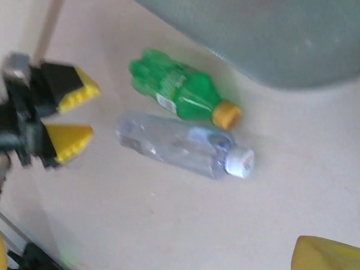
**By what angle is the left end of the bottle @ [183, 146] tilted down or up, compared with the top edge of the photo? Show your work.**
Ends: left [117, 125]; right [252, 168]
Result: 18° up.

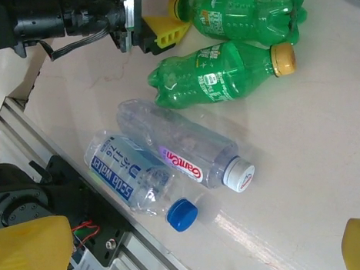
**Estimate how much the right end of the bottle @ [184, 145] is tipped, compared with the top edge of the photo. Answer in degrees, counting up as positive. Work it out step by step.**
Ends: right [249, 182]; left [118, 107]
Result: -30

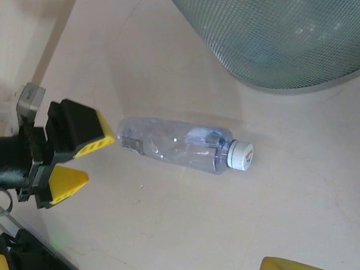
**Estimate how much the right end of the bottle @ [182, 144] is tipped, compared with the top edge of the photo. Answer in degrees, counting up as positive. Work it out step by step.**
Ends: right [252, 160]; left [117, 129]
Result: -13

